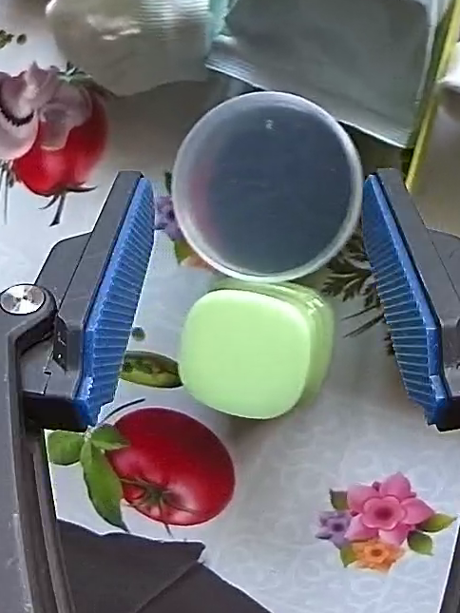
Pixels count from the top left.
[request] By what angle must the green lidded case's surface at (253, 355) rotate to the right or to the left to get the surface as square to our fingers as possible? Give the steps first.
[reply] Normal (right, down, forward): [-0.29, 0.10, -0.95]
Fingers: [0.03, -0.66, 0.75]
Result: turn it right by 18 degrees
